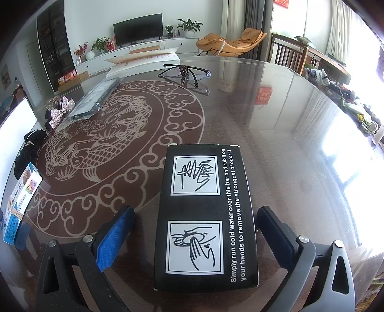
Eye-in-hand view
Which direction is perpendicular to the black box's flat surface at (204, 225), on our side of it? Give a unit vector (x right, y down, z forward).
[-0.03, -0.64, -0.77]
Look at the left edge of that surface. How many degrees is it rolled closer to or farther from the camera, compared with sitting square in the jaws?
farther by 1°
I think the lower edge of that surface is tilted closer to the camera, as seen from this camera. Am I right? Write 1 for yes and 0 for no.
1
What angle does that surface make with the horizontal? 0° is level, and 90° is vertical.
1°
